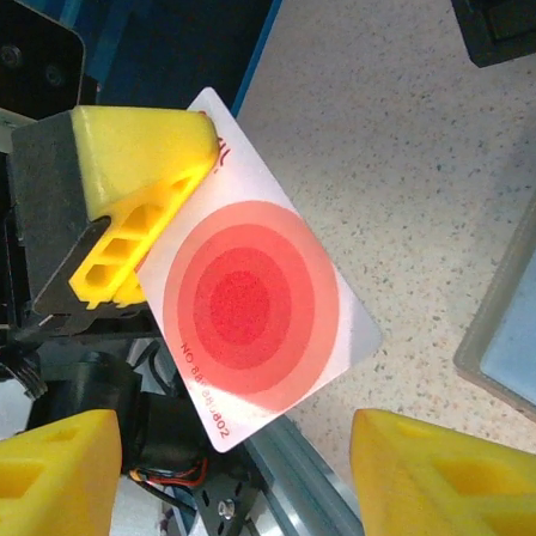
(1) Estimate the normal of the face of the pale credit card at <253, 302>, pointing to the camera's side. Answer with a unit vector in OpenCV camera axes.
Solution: [-0.57, -0.07, -0.82]
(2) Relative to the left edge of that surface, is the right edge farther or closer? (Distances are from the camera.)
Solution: closer
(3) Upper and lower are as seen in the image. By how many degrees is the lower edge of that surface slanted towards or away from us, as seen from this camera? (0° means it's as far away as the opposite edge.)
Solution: 1 deg towards
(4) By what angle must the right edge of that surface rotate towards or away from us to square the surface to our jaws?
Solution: turn it 39 deg away from us
